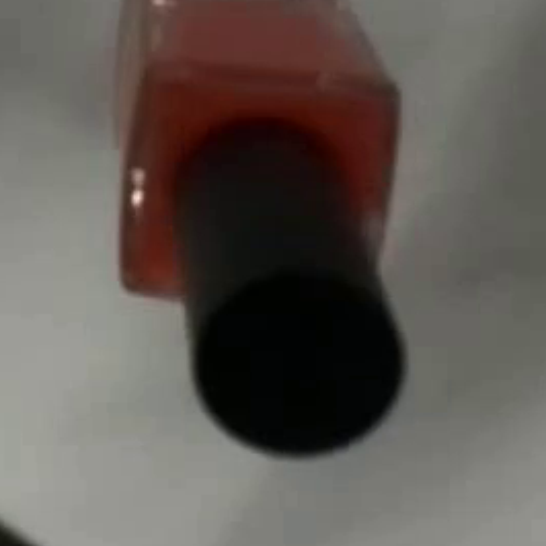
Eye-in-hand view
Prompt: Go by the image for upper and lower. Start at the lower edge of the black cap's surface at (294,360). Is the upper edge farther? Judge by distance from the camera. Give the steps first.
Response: Normal (right, down, forward): (0.02, 0.33, -0.94)
Result: No.

